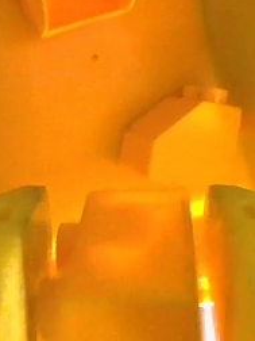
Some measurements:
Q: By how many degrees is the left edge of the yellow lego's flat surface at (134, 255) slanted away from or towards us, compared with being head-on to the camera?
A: 3° away from us
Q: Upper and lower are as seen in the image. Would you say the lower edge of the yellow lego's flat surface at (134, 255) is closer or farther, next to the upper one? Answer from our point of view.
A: Closer
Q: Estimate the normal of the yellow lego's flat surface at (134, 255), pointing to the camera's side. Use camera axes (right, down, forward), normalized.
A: (-0.04, -0.85, -0.52)
